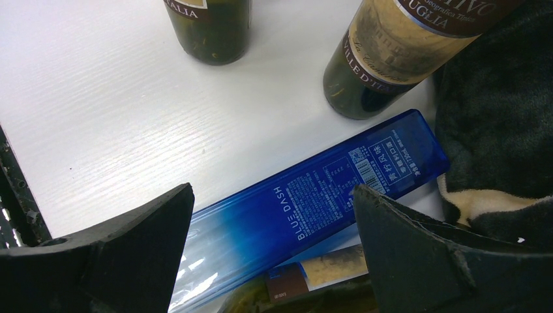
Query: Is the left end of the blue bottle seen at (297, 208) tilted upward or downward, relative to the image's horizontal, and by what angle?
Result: 30° downward
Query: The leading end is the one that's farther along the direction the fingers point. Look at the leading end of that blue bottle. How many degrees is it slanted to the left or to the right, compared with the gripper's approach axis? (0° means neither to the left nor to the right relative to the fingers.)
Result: 62° to the right
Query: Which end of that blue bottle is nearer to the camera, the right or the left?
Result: The left end
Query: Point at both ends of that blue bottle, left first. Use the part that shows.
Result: (159, 288) and (431, 128)
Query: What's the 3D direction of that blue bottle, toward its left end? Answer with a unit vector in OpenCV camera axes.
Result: [-0.87, 0.47, -0.16]
